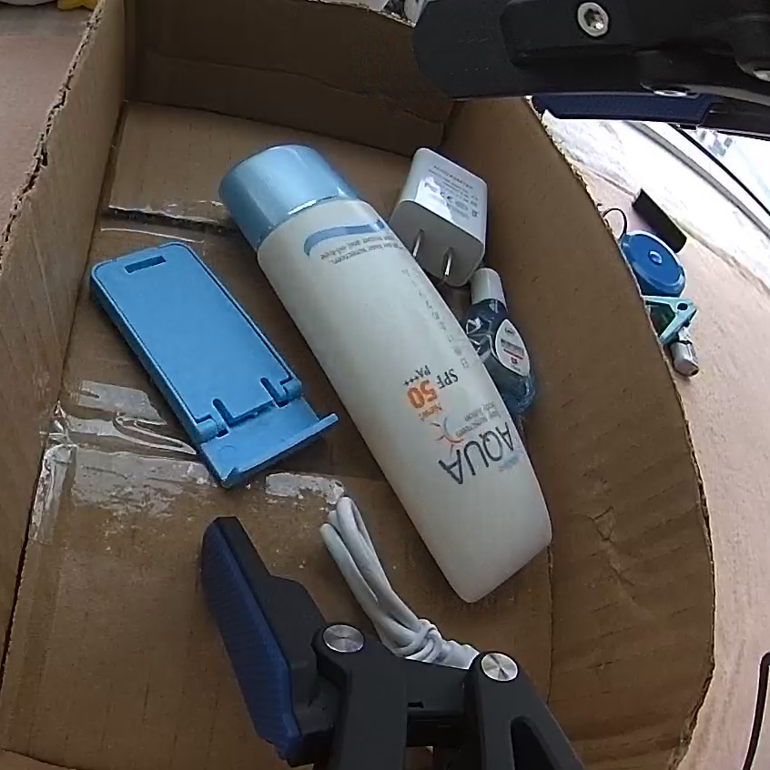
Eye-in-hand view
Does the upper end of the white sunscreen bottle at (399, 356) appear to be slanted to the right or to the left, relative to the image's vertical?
left
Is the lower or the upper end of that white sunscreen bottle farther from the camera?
upper
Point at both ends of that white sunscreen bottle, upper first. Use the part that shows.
(252, 152) and (510, 580)
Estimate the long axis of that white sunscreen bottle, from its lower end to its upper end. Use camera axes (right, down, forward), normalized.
[-0.51, -0.84, 0.19]
